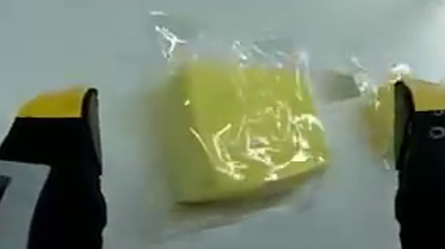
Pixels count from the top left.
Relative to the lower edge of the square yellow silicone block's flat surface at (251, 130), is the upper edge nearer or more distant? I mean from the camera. More distant
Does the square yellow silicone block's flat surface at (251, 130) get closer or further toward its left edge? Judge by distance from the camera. Closer
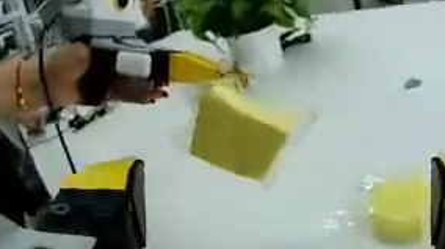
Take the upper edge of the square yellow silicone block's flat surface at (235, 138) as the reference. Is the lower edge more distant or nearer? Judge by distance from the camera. More distant
